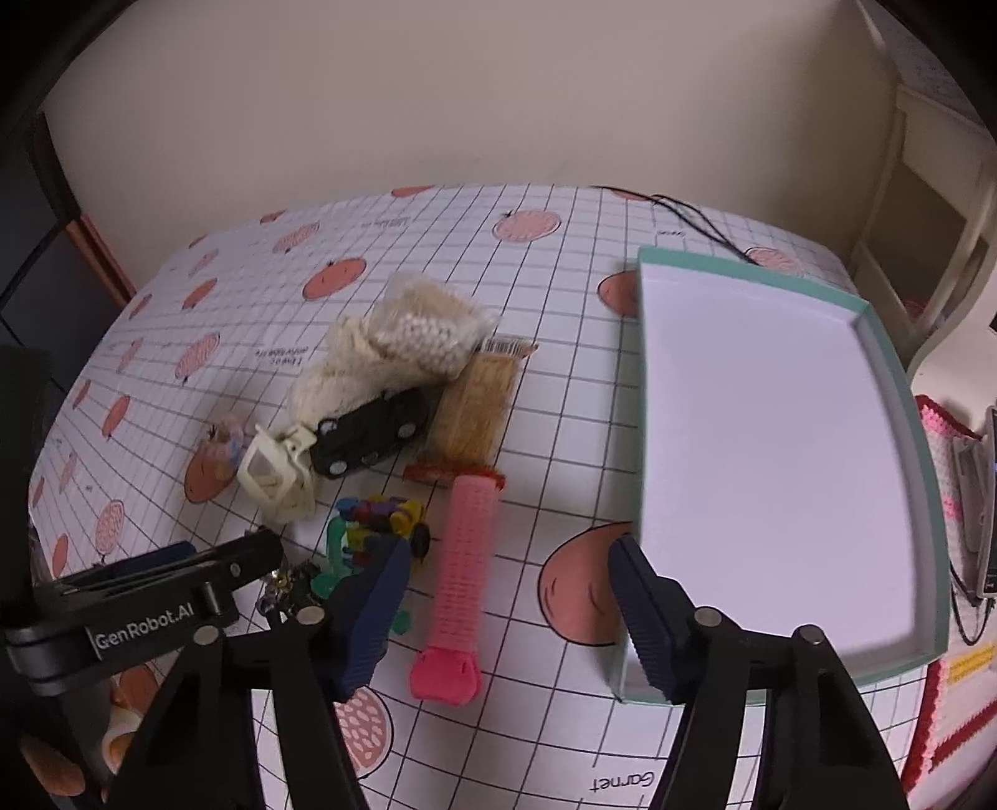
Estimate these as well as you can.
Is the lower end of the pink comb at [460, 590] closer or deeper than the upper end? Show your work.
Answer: Ends: lower [445, 704]; upper [477, 475]
Axis, upper to lower (right, down, forward): [-0.11, 0.79, -0.61]
Result: Closer
